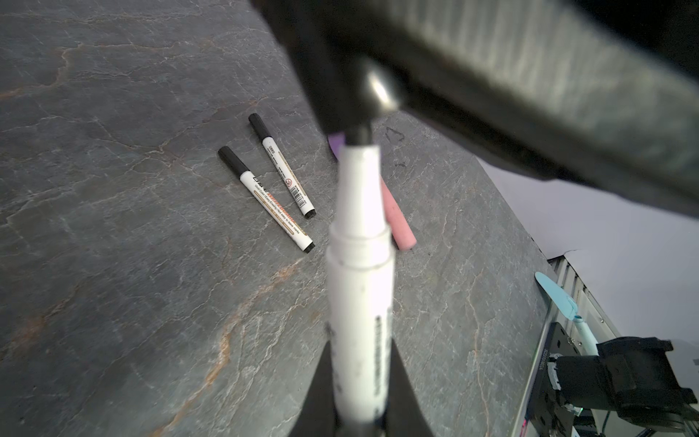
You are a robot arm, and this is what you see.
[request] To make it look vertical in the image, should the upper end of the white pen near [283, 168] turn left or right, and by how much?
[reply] Turn it 31° right.
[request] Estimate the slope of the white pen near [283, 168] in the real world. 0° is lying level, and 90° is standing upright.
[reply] 1°.
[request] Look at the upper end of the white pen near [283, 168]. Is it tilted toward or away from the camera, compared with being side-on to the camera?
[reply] Away from the camera.
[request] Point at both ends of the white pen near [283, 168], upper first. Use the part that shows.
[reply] [251, 114] and [312, 216]
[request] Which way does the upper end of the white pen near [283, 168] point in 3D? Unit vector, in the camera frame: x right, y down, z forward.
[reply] (-0.55, -0.83, 0.14)
